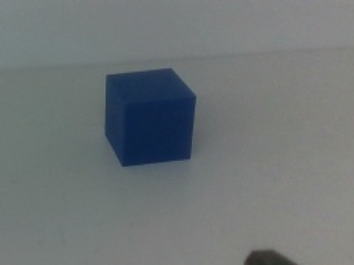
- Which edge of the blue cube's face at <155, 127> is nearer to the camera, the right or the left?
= left
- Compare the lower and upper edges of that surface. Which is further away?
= lower
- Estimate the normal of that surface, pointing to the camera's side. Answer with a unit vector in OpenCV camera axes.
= [0.33, 0.53, -0.78]
